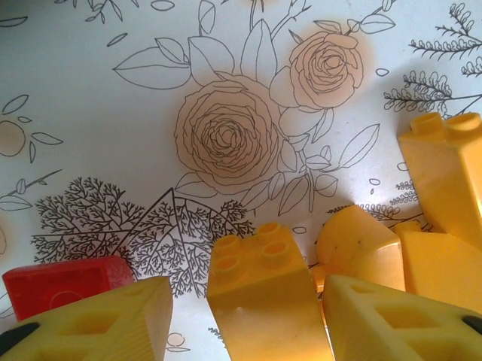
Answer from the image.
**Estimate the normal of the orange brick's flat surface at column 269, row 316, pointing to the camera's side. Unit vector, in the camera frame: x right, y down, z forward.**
[0.05, 0.22, -0.97]

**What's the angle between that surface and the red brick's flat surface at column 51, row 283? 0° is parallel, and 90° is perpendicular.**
8 deg

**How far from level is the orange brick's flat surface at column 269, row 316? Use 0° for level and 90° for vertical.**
1 deg

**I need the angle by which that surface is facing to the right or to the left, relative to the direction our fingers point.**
right by 4 deg

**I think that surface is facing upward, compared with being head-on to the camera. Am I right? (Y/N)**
N

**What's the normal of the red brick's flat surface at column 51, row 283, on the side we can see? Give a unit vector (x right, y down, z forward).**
[0.09, 0.35, -0.93]

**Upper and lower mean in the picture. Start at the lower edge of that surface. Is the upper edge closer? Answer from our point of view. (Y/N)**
Y

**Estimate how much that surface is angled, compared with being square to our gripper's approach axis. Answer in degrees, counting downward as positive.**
-5

